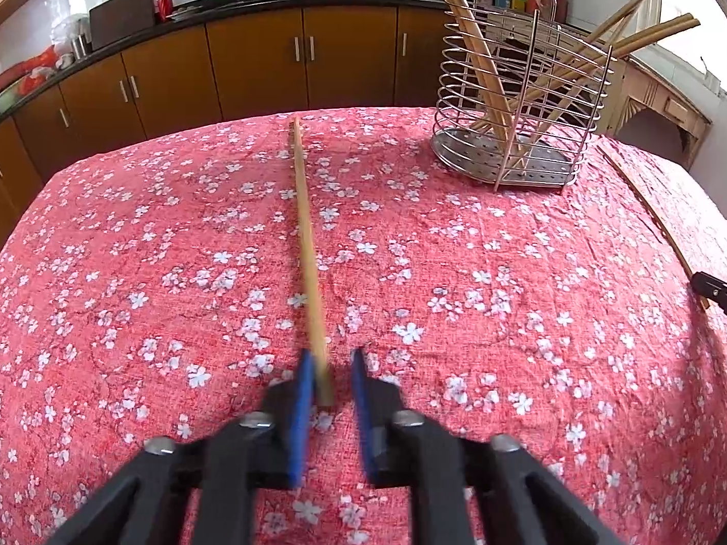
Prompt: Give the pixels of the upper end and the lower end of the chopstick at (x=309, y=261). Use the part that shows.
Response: (x=295, y=114) and (x=326, y=407)

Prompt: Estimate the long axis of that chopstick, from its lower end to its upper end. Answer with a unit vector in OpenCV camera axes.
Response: (-0.19, -0.76, 0.62)

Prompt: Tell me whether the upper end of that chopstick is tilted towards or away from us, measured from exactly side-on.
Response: away

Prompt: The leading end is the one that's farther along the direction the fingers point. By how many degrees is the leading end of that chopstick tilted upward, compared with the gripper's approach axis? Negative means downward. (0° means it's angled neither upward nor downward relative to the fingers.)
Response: 36

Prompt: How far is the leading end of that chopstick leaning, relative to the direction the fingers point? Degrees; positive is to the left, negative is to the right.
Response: 9

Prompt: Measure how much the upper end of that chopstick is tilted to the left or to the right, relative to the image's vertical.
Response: 6 deg left

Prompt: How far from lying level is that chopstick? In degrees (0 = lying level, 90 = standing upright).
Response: 0 deg

